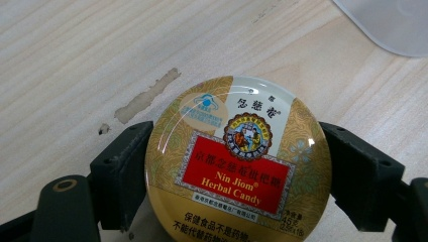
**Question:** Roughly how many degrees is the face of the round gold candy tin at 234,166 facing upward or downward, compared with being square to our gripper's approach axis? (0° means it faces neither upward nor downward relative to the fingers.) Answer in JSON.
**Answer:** {"direction": "up", "degrees": 26}

